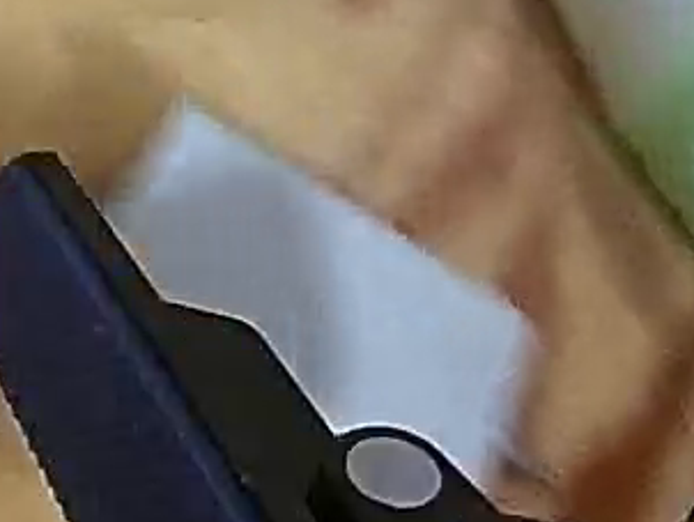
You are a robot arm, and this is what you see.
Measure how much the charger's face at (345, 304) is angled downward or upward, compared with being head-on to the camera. upward by 22 degrees
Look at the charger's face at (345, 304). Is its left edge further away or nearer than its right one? nearer
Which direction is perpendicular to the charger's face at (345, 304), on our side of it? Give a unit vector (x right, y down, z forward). (0.50, -0.35, -0.79)
